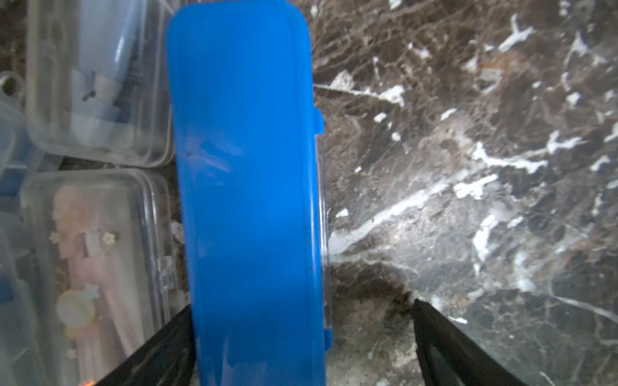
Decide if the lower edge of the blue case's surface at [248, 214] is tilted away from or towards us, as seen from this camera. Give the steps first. Normal (right, down, forward): (0.03, 0.08, -1.00)
Result: away
